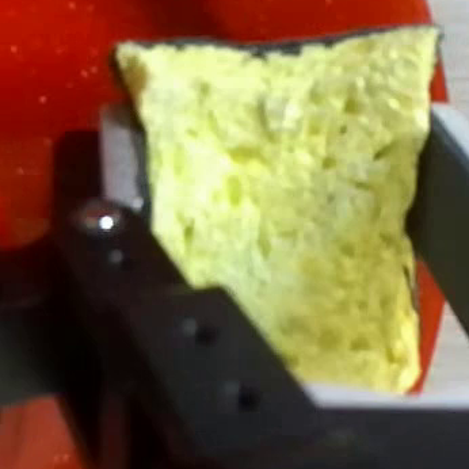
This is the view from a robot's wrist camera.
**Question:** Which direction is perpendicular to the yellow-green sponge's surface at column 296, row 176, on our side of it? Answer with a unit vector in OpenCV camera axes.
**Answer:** [0.19, 0.17, -0.97]

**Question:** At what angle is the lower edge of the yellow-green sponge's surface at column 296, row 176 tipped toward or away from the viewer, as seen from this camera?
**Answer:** 7 degrees away from the viewer.

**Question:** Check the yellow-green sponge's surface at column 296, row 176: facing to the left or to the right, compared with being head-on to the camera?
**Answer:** To the right.

